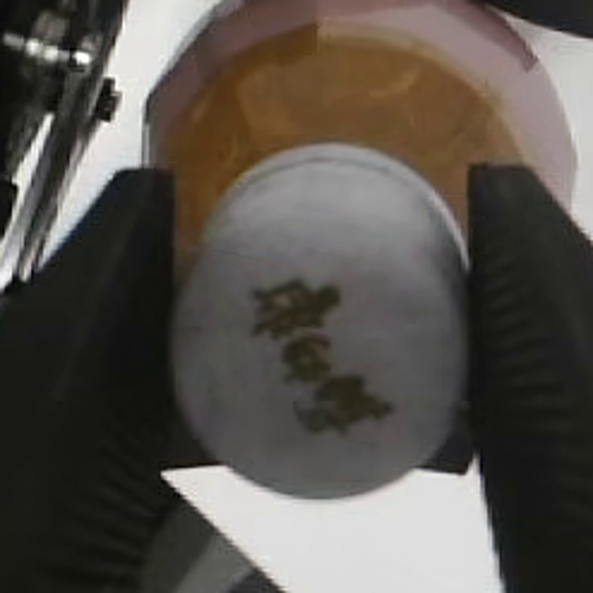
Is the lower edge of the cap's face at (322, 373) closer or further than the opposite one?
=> further
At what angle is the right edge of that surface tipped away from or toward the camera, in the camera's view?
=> 3 deg away
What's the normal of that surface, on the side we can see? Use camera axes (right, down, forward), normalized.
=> (0.03, 0.37, -0.93)
